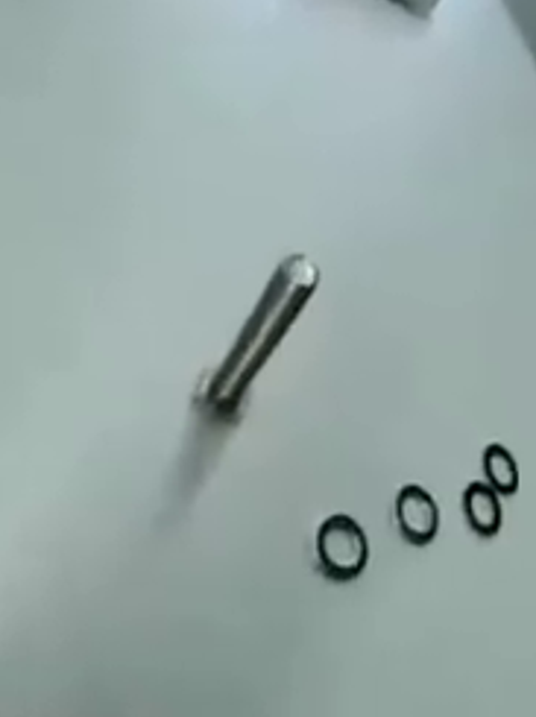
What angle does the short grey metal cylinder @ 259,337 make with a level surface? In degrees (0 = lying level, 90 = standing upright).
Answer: 88 degrees
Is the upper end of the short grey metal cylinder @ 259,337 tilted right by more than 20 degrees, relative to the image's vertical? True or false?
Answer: true
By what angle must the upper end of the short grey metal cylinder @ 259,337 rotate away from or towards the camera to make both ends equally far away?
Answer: turn it away from the camera by 52 degrees
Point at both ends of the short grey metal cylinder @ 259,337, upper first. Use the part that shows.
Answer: 309,260 and 207,412
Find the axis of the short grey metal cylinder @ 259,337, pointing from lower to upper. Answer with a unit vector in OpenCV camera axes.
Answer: x=0.38, y=-0.49, z=-0.78
